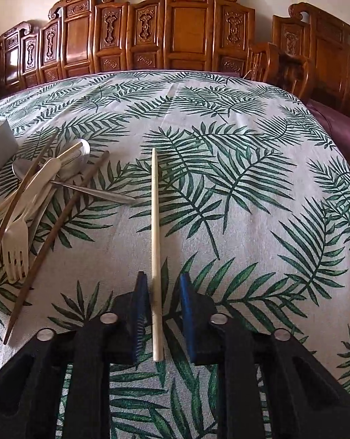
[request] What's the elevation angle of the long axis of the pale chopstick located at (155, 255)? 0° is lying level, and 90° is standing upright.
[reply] 1 degree.
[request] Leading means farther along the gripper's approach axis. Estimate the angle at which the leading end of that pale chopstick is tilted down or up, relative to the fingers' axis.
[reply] Up by 41 degrees.
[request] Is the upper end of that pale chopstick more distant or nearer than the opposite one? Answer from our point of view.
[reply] More distant.
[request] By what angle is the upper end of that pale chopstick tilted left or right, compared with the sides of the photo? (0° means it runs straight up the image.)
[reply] Left by 1 degree.
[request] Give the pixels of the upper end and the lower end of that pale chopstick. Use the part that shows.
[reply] (154, 148) and (158, 362)
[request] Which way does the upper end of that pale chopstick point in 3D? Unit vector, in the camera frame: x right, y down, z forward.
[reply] [-0.07, -0.80, 0.60]
